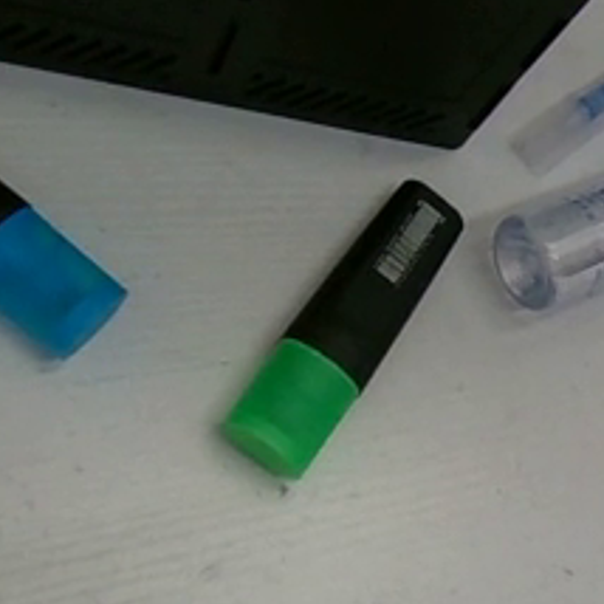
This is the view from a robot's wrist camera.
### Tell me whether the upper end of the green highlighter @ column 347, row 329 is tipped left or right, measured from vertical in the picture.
Right

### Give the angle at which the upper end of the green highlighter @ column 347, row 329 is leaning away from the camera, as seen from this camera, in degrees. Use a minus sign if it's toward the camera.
31

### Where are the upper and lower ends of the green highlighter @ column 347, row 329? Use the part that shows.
column 438, row 193 and column 257, row 464

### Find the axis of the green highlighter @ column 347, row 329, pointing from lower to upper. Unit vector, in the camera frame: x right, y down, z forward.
(0.50, -0.70, 0.50)

